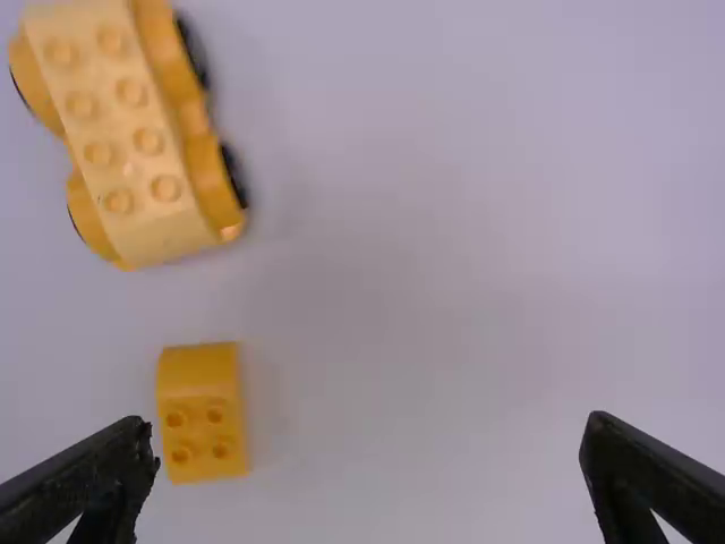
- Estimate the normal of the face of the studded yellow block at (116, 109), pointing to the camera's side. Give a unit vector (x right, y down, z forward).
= x=0.08, y=0.21, z=-0.97
